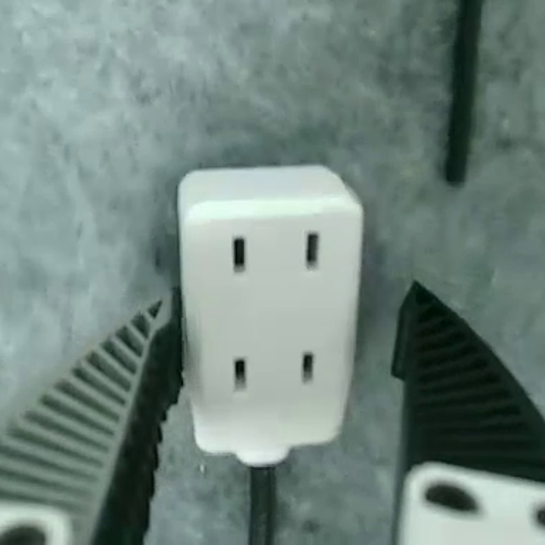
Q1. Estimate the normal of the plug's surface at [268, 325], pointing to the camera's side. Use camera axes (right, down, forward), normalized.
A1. (0.10, 0.43, -0.90)

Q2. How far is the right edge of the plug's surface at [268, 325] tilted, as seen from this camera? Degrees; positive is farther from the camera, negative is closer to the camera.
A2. 6

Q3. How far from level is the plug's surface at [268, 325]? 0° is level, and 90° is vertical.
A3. 6 deg.

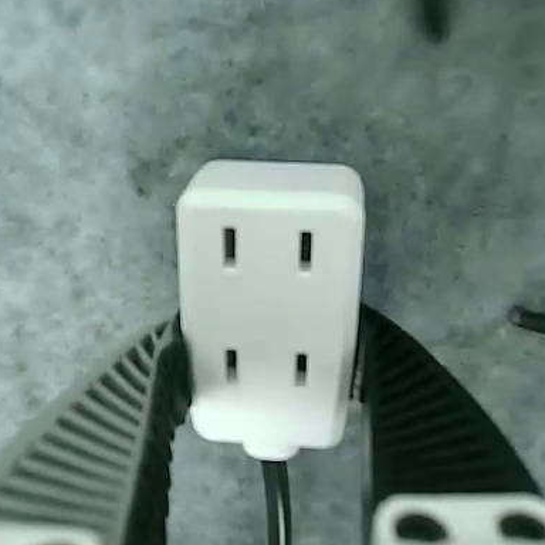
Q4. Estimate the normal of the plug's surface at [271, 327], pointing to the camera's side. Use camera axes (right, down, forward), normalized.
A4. (-0.12, 0.48, -0.87)

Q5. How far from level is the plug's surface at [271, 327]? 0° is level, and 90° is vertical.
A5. 10 deg.

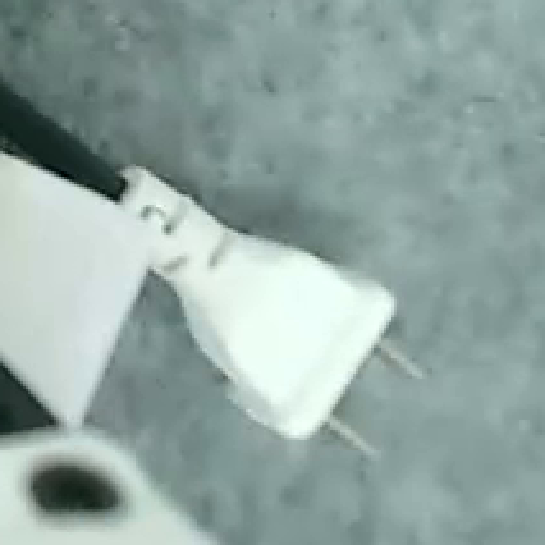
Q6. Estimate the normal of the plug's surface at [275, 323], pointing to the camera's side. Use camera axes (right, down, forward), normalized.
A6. (0.46, 0.17, -0.87)

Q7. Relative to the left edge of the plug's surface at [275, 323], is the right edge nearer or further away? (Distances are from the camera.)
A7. Further away.

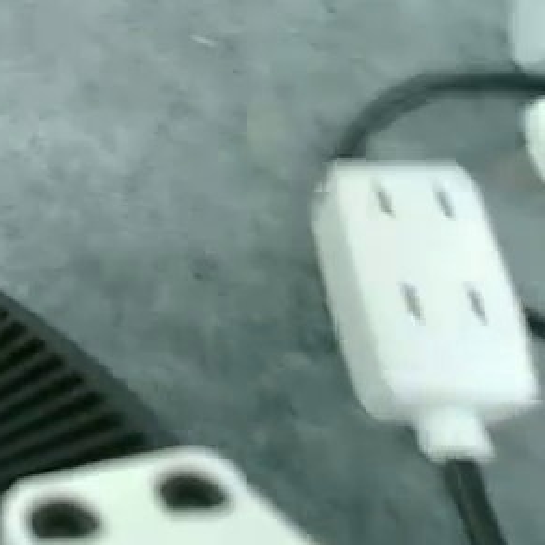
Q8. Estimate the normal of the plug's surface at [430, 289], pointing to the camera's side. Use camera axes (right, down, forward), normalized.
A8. (0.17, -0.35, -0.92)

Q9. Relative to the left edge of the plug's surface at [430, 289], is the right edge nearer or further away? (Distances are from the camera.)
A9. Further away.

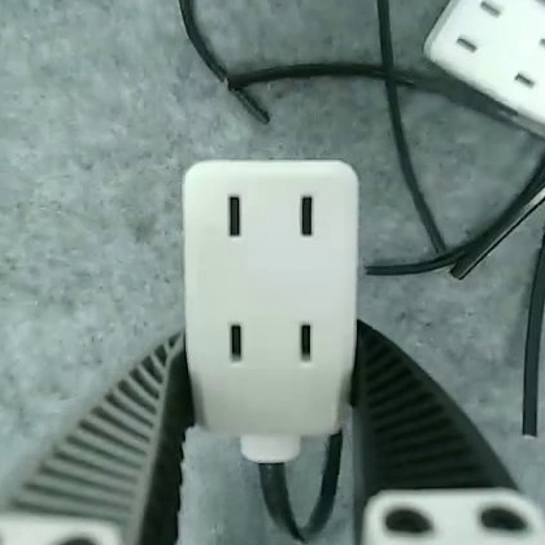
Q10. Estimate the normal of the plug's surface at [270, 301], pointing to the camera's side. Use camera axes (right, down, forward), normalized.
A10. (-0.04, 0.21, -0.98)

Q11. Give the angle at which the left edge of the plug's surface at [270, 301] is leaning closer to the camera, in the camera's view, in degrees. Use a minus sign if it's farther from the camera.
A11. -2

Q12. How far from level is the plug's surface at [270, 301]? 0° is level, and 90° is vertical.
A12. 5 deg.

